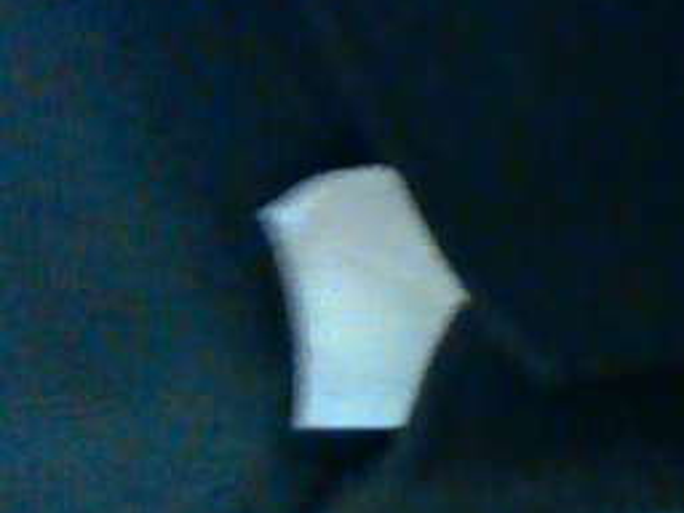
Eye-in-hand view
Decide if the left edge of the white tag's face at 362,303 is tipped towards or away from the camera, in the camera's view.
Away.
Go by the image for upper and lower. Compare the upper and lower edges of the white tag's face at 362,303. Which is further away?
Lower.
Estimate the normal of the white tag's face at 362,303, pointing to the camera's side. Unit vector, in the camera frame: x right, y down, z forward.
x=-0.29, y=0.40, z=-0.87
